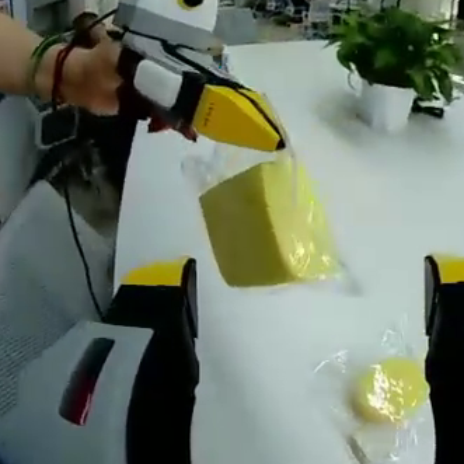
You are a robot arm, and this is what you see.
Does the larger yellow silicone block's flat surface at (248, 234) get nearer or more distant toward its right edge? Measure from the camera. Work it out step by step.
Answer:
Normal (right, down, forward): [-0.80, 0.22, -0.56]
Result: nearer
